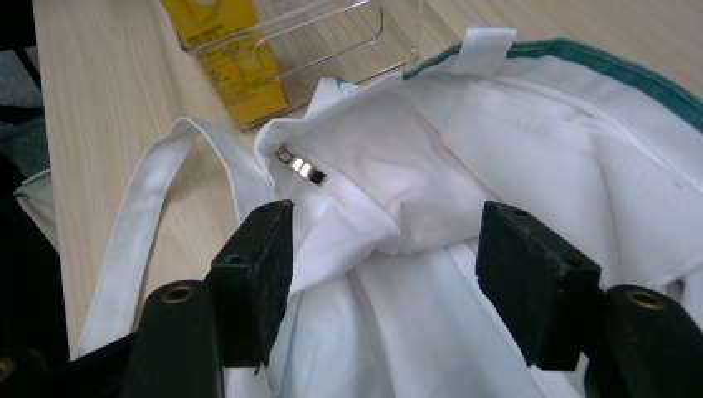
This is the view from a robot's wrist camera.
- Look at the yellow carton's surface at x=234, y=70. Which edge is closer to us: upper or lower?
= The upper edge.
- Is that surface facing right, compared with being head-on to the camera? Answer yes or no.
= Yes.
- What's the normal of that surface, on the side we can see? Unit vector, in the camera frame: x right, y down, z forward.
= [0.41, 0.80, -0.43]
